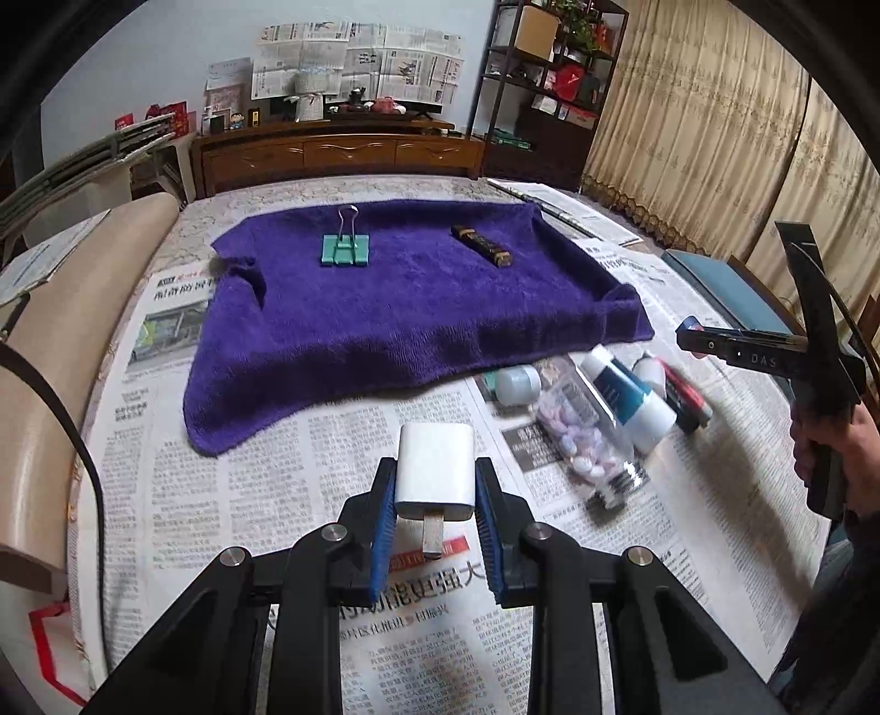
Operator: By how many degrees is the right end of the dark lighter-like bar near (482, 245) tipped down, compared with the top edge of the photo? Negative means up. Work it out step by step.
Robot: Ends: right (511, 264); left (451, 226)
Result: 32
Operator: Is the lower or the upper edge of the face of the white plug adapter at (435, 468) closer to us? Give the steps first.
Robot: Normal (right, down, forward): (-0.05, -0.61, -0.79)
Result: the lower edge
